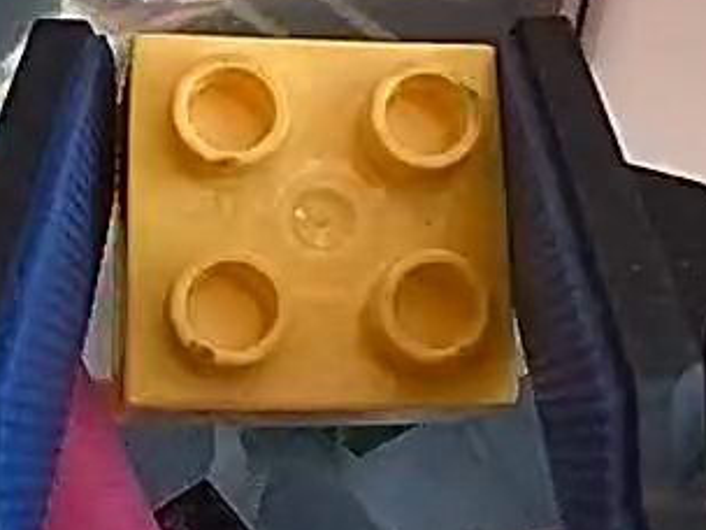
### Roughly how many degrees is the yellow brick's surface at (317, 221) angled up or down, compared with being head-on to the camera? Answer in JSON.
{"direction": "up", "degrees": 5}

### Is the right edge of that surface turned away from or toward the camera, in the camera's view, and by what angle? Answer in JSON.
{"direction": "away", "degrees": 6}

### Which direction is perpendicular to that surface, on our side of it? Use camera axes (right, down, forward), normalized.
x=0.13, y=-0.06, z=-0.99

